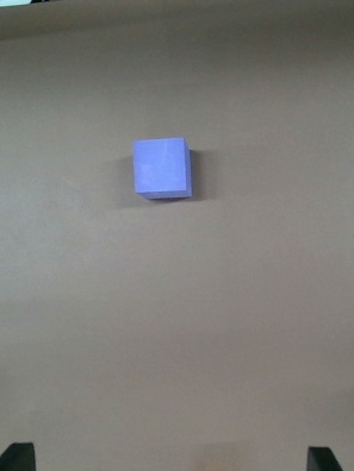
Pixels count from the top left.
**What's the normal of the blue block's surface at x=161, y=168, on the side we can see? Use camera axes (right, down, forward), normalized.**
(-0.11, 0.00, -0.99)

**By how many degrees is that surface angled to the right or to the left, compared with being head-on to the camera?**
8° to the left.

